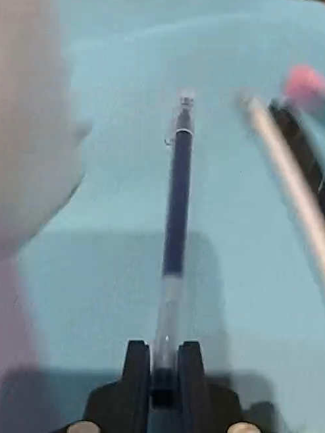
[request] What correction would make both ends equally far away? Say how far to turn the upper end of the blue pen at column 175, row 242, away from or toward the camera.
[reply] turn it toward the camera by 36°
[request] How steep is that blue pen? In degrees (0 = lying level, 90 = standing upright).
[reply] 1°
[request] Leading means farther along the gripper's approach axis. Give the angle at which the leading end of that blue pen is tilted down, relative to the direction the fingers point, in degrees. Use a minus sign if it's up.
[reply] -45
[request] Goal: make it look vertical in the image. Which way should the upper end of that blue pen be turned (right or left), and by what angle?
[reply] turn it left by 5°
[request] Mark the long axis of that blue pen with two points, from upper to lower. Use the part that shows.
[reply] column 187, row 93 and column 161, row 391
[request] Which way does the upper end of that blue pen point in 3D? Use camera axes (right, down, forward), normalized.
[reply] x=0.09, y=-0.82, z=0.57
